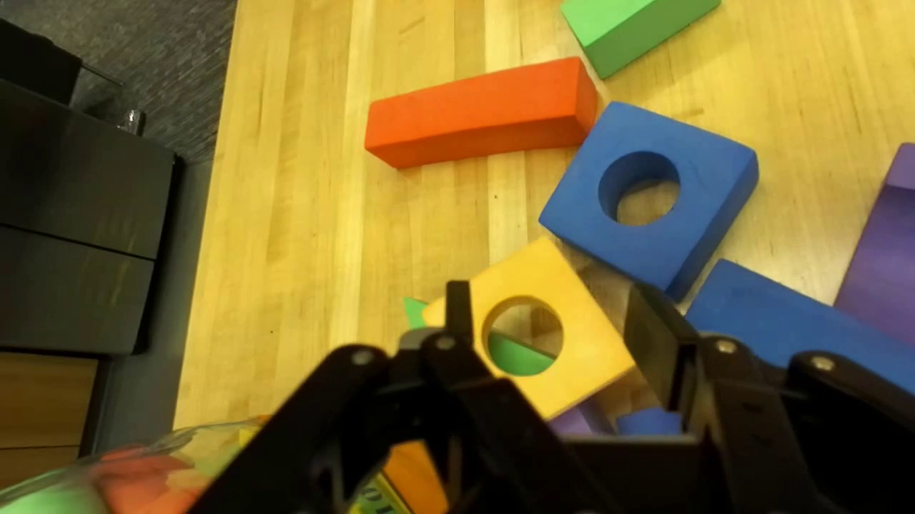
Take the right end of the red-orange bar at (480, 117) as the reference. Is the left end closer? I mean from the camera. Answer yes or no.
no
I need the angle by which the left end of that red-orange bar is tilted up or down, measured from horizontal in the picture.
down by 11 degrees
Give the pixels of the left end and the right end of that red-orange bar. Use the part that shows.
(363, 139) and (601, 93)
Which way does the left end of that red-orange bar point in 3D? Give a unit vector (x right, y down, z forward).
[-0.86, 0.03, 0.52]
